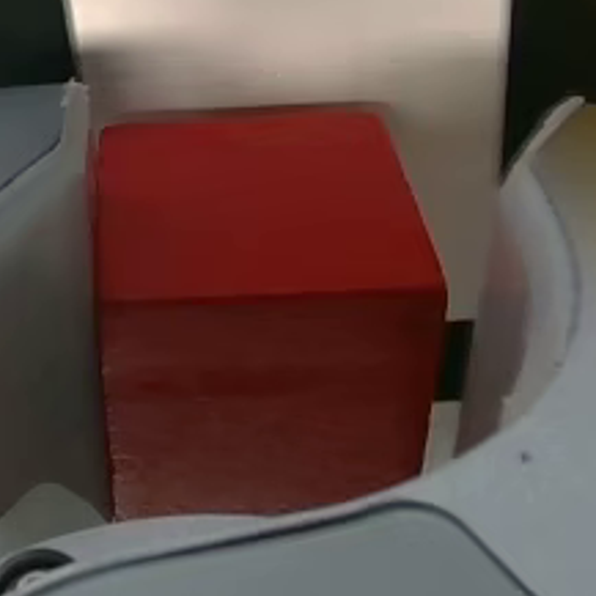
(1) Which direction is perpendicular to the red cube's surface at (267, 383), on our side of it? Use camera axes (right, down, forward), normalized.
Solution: x=0.09, y=0.61, z=-0.79
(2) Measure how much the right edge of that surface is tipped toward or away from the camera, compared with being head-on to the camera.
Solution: Away by 5 deg
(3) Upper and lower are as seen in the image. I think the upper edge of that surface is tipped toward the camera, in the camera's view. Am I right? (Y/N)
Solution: Y
